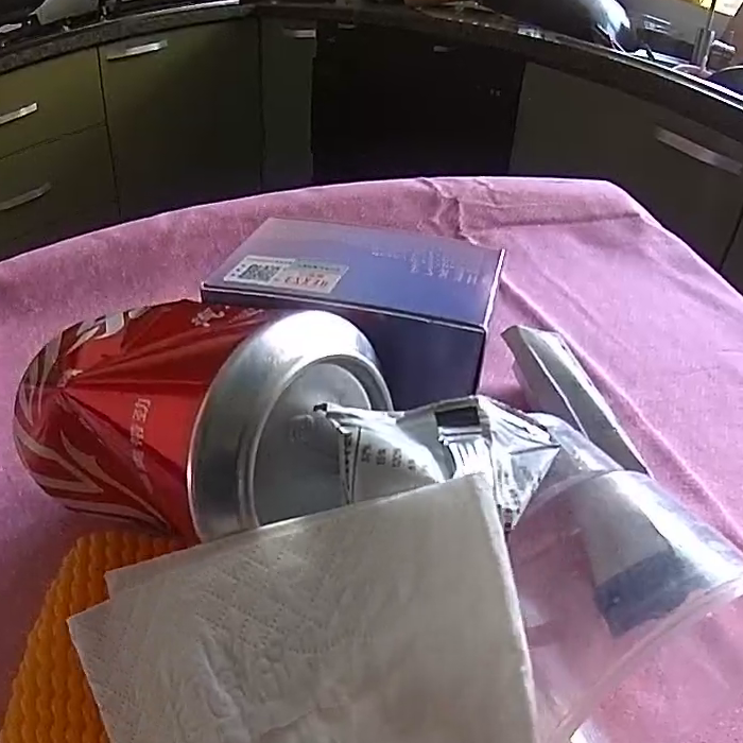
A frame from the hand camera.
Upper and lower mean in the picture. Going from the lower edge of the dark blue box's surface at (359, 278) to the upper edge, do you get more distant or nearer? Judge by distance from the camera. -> more distant
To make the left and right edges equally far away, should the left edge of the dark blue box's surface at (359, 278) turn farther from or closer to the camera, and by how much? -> turn it farther from the camera by 5°
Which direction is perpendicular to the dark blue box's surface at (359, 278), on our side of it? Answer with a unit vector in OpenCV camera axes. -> (0.05, -0.81, -0.59)
